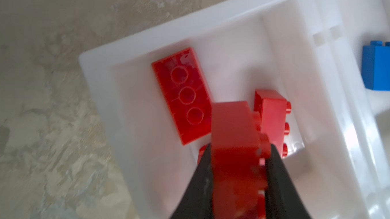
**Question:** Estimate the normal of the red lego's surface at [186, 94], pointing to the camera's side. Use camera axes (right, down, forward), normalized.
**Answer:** [-0.10, 0.33, -0.94]

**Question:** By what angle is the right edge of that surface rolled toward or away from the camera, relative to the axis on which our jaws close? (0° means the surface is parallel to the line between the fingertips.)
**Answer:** away by 7 deg

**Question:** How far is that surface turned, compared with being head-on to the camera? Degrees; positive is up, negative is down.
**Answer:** -15

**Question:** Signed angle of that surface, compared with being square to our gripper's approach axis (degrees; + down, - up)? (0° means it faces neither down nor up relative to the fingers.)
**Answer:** -24

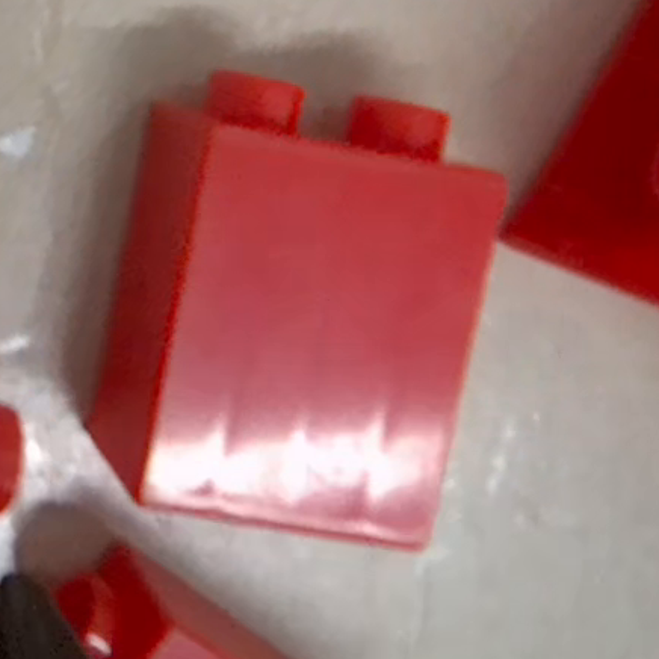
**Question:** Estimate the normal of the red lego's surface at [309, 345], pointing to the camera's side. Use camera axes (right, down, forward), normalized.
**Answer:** [0.46, 0.32, -0.83]

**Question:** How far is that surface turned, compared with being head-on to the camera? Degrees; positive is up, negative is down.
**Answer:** -22

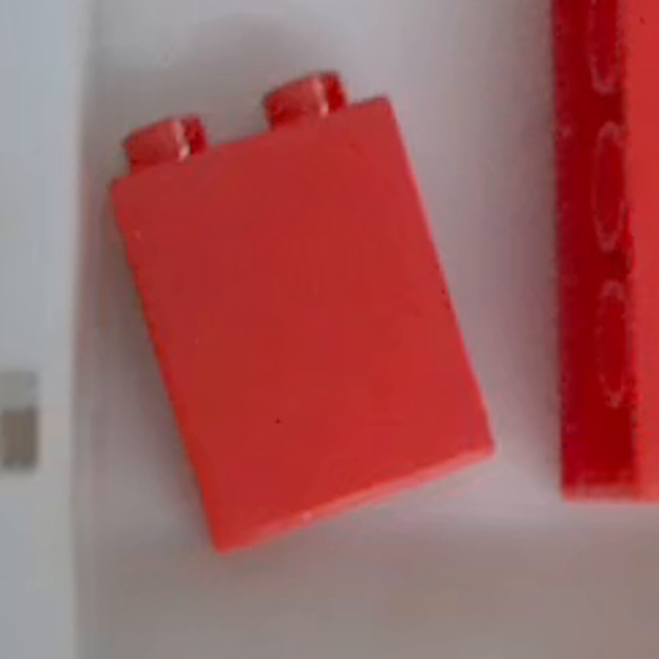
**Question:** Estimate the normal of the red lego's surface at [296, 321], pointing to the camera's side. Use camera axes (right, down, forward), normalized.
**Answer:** [0.03, -0.08, -1.00]

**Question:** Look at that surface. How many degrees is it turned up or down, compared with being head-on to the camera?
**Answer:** up by 5 deg

